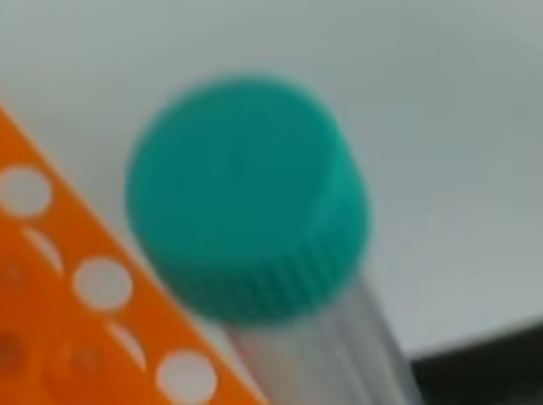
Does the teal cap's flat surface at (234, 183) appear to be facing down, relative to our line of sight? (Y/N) N
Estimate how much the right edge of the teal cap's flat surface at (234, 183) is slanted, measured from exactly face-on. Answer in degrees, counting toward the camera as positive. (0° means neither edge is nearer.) 5
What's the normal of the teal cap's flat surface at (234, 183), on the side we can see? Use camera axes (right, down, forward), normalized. (-0.06, -0.39, -0.92)
